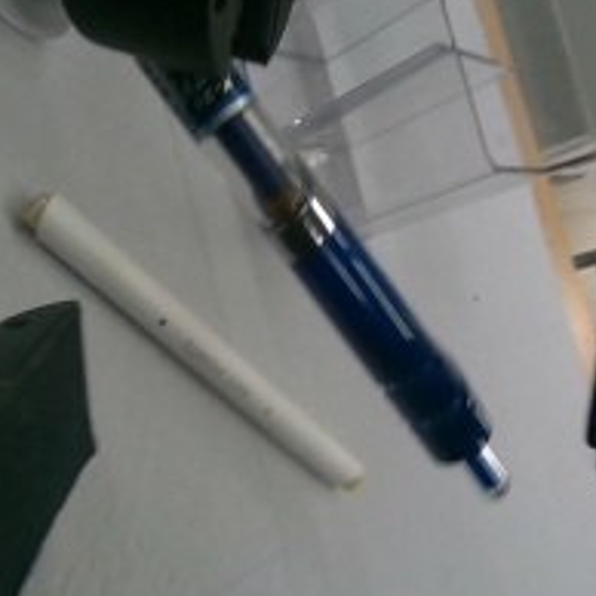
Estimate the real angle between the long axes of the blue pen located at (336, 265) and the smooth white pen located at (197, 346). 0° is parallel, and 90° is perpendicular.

19°

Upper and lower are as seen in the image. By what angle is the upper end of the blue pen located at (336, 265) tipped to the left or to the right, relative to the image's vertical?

Left by 35°

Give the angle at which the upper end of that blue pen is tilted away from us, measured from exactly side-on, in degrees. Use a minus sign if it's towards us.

-12

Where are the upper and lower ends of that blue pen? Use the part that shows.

(173, 38) and (499, 495)

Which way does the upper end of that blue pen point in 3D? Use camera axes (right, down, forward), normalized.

[-0.58, -0.79, -0.18]

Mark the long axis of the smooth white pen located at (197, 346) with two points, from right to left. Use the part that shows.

(357, 484) and (32, 203)

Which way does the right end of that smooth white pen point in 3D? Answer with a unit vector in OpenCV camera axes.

[0.62, 0.63, 0.46]

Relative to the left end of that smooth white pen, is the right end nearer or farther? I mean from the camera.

Farther

